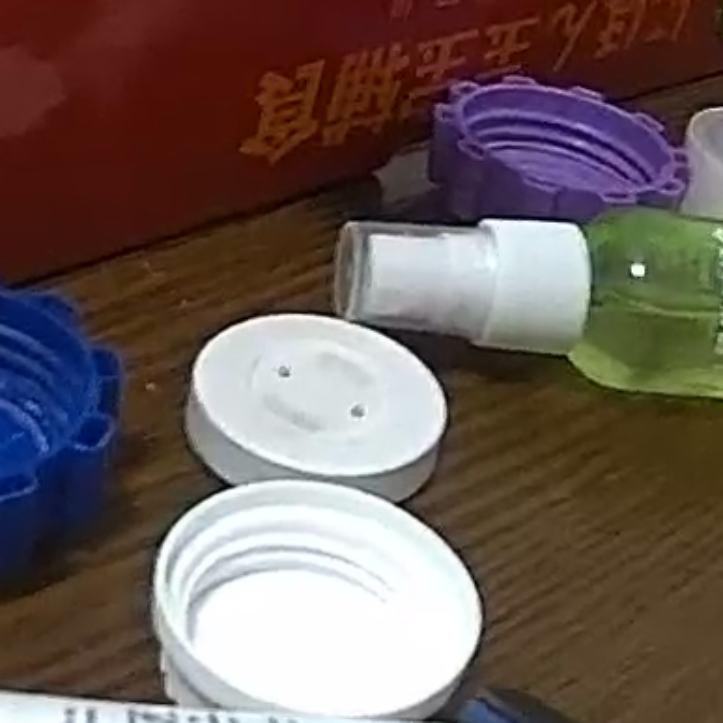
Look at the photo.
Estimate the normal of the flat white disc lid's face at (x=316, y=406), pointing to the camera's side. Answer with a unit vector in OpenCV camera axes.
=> [0.21, -0.79, -0.58]
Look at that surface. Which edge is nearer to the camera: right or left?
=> the left edge
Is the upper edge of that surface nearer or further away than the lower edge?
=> further away
